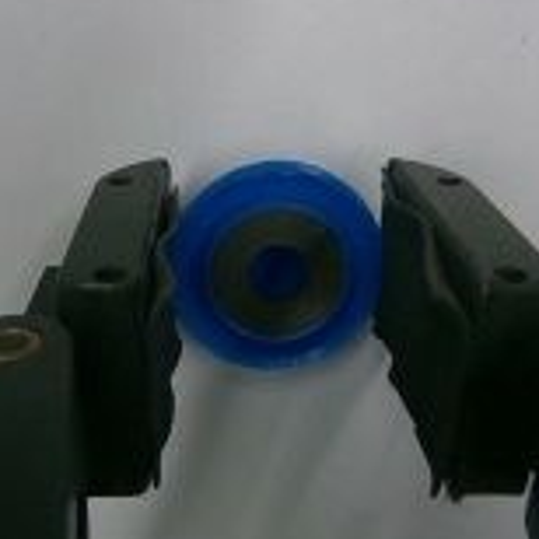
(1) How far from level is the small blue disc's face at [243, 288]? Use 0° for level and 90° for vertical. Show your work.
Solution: Normal (right, down, forward): [0.09, 0.17, -0.98]
Up: [0.09, 0.02, -1.00]
Result: 9°
